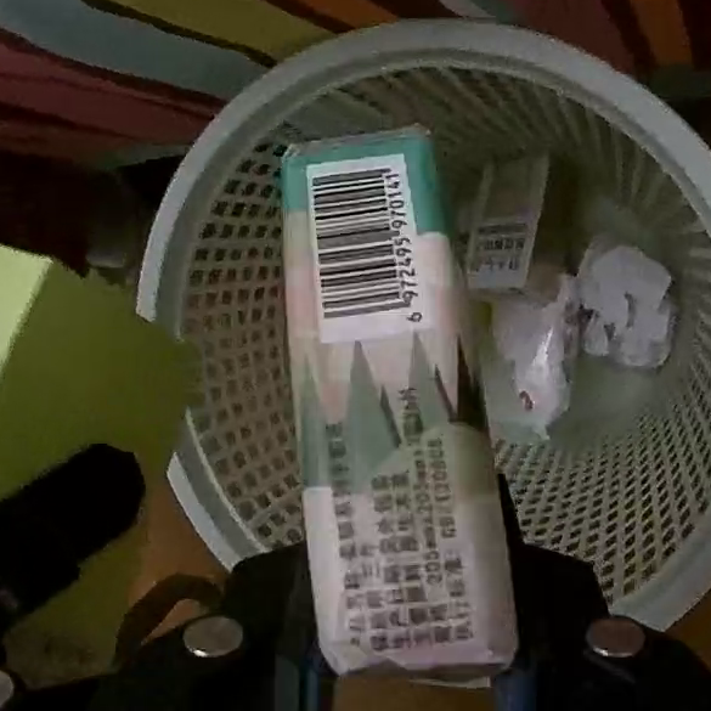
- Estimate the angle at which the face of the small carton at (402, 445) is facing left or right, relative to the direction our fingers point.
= 0 deg.
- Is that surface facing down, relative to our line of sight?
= No.
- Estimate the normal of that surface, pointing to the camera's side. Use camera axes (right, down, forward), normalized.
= (-0.07, -0.41, -0.91)
